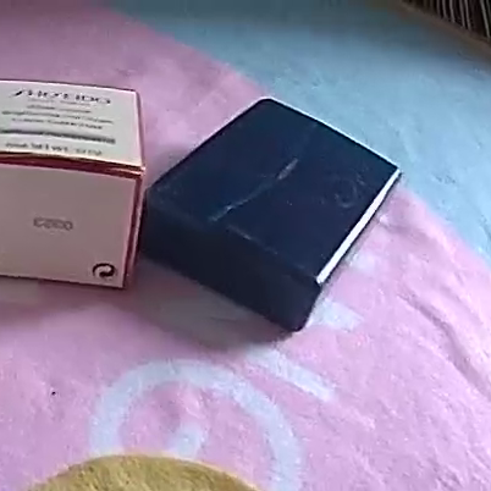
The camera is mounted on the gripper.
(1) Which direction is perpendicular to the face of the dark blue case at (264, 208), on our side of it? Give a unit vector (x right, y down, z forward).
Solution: (0.28, -0.75, -0.60)
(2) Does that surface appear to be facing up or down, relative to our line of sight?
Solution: up
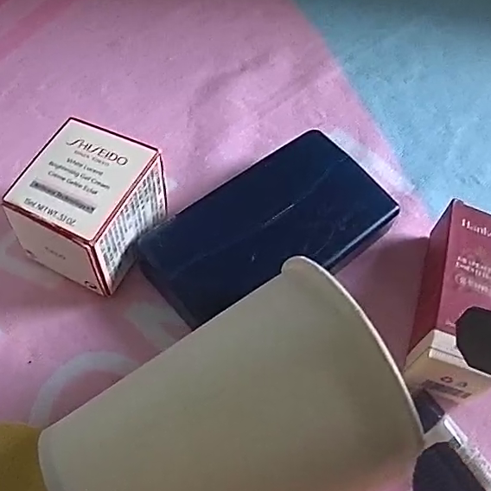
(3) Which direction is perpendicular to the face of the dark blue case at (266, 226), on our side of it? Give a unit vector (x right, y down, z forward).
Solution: (0.09, -0.47, -0.88)
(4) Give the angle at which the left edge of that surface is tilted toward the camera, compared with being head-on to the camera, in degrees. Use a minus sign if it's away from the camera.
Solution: 8
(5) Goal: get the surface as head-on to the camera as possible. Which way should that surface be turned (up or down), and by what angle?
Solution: turn it down by 31 degrees
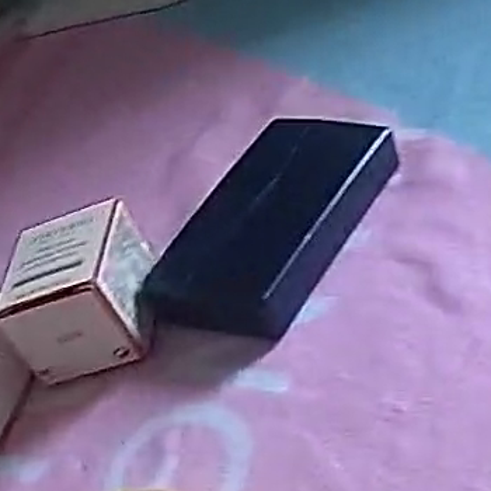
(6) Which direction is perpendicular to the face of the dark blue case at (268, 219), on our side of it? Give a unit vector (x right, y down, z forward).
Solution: (-0.32, -0.70, -0.63)
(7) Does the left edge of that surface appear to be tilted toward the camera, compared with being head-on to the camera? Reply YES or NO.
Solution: NO
